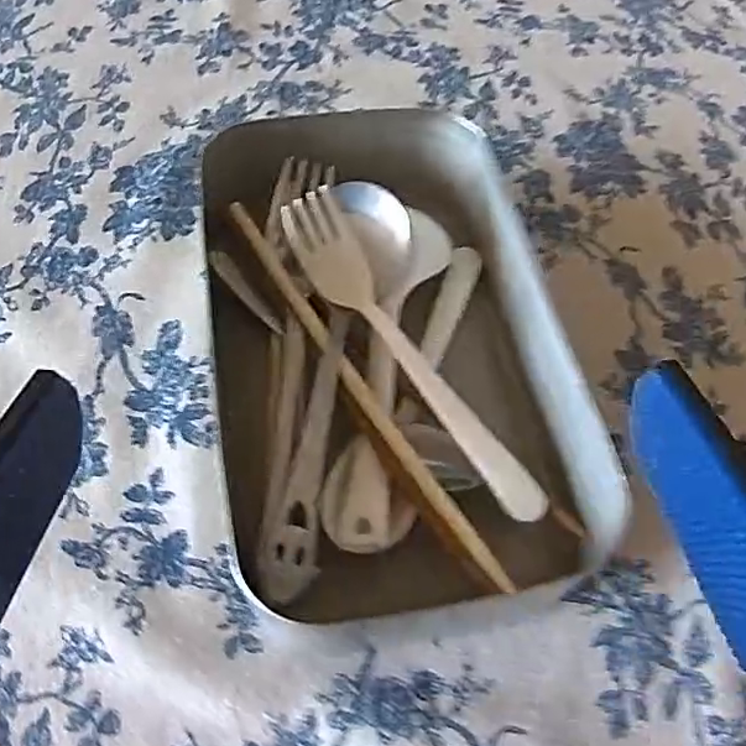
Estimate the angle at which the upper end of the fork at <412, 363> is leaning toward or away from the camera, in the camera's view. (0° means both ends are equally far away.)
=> away from the camera by 17°
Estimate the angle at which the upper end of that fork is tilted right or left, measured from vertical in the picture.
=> left by 38°
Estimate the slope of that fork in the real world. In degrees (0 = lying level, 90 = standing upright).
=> 5°
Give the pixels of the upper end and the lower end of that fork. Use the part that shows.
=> <288, 203> and <538, 519>
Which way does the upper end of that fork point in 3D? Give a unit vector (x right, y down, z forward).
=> [-0.57, -0.76, 0.29]
